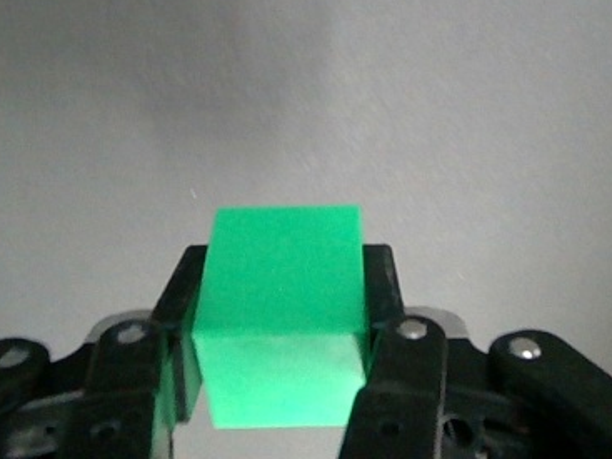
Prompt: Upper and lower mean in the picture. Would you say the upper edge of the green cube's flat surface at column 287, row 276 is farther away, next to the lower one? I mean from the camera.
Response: yes

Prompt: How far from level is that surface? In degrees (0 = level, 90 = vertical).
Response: 85°

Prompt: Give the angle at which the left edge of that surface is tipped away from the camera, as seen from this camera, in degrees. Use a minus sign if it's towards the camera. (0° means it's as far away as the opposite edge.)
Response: 1

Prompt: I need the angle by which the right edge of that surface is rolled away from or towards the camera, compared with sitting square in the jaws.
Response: 2° away from the camera

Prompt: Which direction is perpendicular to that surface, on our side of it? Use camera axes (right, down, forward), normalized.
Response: [0.00, -0.72, -0.69]

